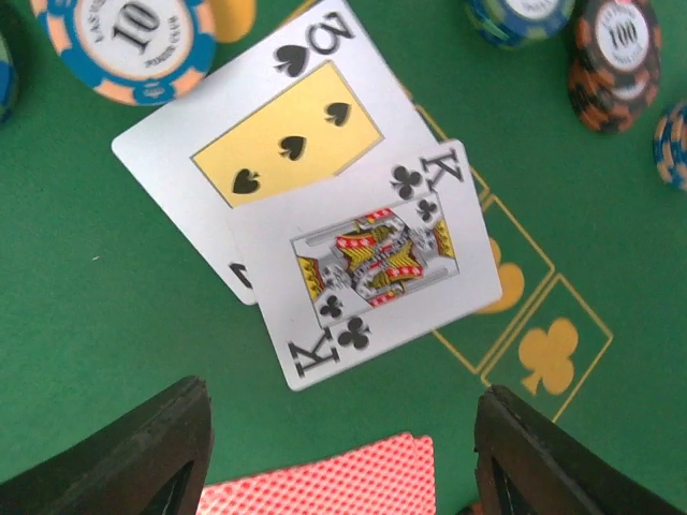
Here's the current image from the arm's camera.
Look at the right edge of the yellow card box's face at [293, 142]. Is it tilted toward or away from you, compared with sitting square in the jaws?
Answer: Away from me.
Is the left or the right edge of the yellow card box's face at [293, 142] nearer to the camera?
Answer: The left edge.
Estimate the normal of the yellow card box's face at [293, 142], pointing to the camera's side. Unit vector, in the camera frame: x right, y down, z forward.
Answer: [0.31, 0.04, -0.95]
